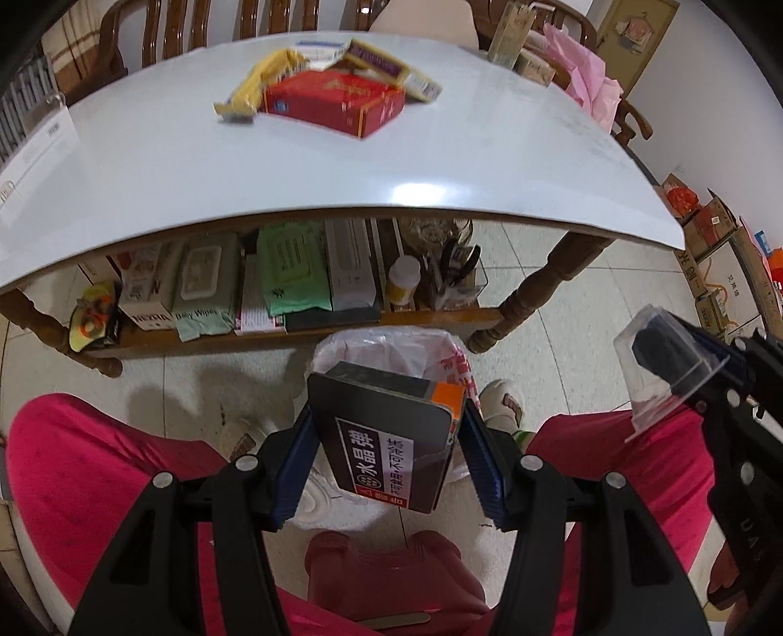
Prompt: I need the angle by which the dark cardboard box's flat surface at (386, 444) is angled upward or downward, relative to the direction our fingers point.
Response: Downward by 13 degrees

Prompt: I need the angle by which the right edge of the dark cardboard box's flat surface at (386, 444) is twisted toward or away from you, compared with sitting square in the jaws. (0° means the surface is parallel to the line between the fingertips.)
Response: Toward me by 17 degrees

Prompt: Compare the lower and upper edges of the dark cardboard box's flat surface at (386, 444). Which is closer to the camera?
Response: The upper edge

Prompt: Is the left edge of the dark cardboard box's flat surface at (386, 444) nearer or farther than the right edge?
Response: Farther

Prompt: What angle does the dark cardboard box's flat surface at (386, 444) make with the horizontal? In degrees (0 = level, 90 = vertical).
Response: 56 degrees

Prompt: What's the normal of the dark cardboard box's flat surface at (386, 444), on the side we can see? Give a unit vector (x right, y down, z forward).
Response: (-0.27, 0.43, -0.86)

